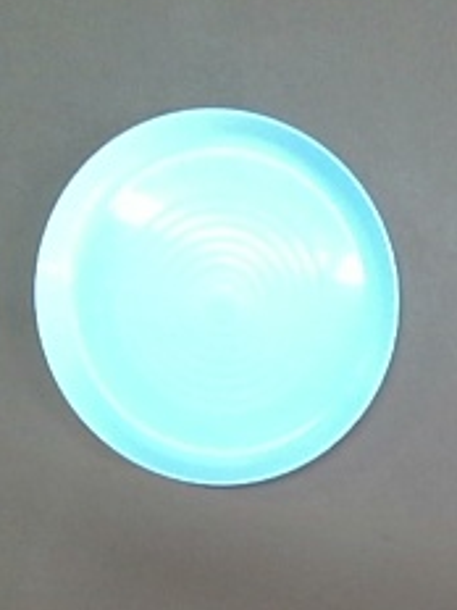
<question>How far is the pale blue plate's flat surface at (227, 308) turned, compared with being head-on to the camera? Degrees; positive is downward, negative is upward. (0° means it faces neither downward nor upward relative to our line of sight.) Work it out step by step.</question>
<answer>Normal (right, down, forward): x=-0.11, y=-0.03, z=-0.99
Result: -2</answer>
